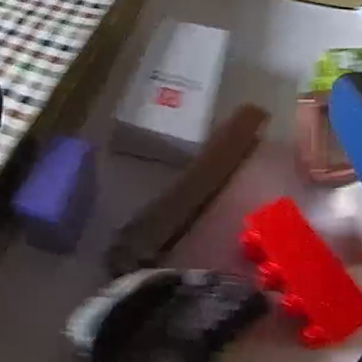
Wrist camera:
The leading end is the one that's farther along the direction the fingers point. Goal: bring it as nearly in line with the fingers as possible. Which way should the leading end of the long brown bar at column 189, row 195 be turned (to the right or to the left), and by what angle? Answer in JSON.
{"turn": "left", "degrees": 40}
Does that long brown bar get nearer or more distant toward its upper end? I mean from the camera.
More distant.
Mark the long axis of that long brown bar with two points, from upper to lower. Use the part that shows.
column 263, row 109 and column 109, row 274
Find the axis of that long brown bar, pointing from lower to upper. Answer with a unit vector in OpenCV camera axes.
x=0.60, y=-0.65, z=0.47
